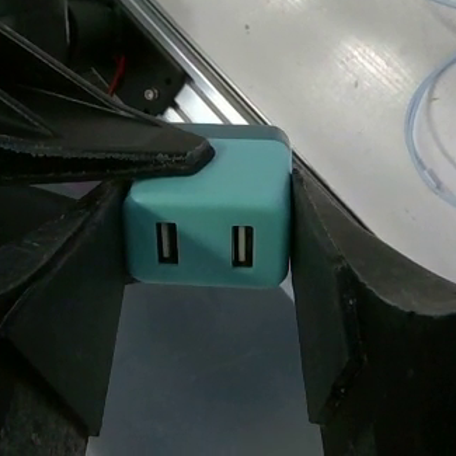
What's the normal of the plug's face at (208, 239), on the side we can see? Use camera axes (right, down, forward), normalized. [-0.07, 0.52, -0.85]
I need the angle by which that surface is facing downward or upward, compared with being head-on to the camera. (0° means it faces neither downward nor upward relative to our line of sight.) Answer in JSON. {"direction": "down", "degrees": 33}
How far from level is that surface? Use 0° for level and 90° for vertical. 28°
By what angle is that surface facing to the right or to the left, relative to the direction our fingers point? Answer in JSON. {"direction": "left", "degrees": 4}
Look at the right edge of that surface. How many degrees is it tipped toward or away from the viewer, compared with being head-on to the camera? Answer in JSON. {"direction": "toward", "degrees": 7}
